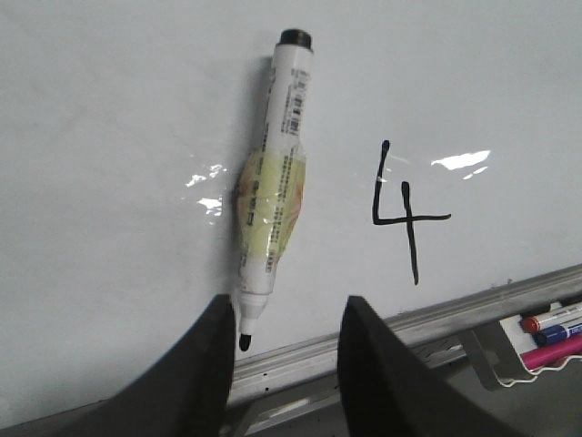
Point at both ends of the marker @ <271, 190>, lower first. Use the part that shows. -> <244, 350> and <298, 29>
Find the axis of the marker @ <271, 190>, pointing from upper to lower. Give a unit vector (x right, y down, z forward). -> x=-0.17, y=0.98, z=0.12
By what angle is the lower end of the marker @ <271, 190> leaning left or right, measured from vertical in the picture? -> left by 10°
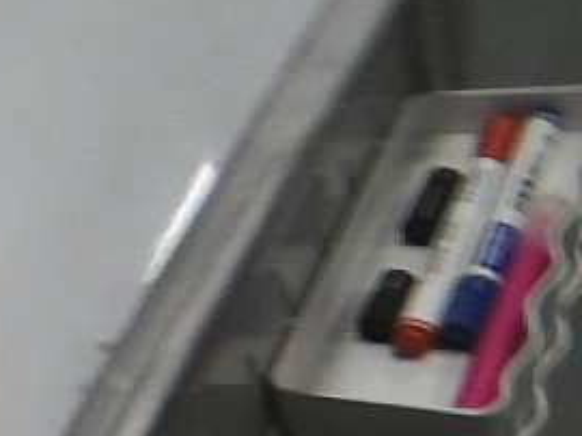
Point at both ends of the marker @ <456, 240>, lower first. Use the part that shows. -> <403, 356> and <511, 117>
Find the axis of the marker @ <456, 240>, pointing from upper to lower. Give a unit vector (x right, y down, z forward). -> x=-0.32, y=0.64, z=-0.70
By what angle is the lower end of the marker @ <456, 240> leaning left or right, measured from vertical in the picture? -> left by 24°
